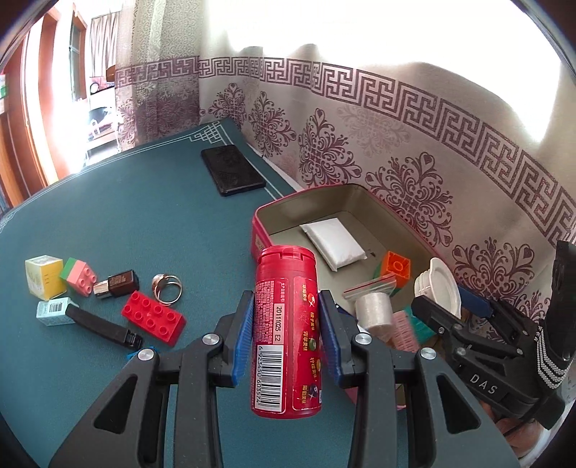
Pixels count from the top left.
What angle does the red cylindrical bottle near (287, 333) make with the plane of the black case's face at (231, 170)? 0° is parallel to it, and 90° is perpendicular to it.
8°

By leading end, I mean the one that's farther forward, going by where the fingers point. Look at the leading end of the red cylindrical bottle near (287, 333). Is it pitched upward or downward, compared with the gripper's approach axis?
Upward

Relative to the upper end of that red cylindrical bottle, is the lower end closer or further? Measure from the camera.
Closer

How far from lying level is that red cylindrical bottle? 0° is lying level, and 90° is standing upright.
9°

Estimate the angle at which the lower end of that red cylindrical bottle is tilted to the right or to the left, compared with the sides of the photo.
0°

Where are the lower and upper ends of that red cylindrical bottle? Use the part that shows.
(286, 419) and (287, 245)

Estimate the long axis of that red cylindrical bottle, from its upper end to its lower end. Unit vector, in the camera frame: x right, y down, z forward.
[0.00, 0.83, -0.56]

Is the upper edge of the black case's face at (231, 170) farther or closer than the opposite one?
Farther

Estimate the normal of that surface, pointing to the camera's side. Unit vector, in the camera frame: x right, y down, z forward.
[0.14, -0.66, -0.73]

